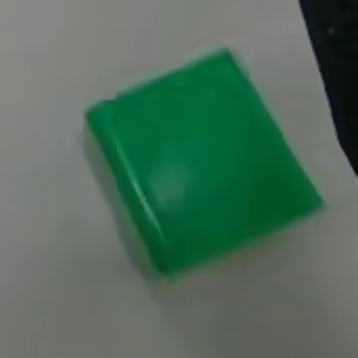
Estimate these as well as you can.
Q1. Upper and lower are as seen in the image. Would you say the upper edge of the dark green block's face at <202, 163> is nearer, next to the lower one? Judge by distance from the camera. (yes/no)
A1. no

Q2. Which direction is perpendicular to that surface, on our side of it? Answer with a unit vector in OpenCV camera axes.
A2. (0.05, -0.24, -0.97)

